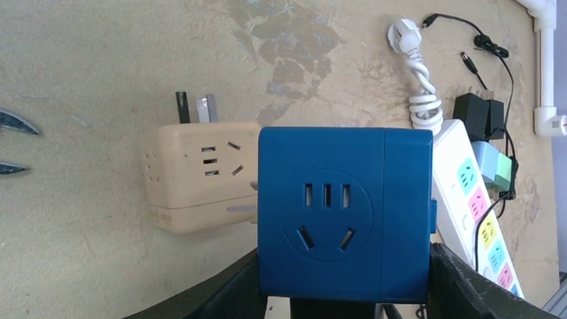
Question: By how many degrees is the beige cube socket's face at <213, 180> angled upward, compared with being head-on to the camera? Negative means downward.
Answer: 0

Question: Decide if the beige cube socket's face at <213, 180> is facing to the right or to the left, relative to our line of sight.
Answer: right

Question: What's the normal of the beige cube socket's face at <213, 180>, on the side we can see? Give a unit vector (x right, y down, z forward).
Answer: (0.50, -0.05, -0.86)

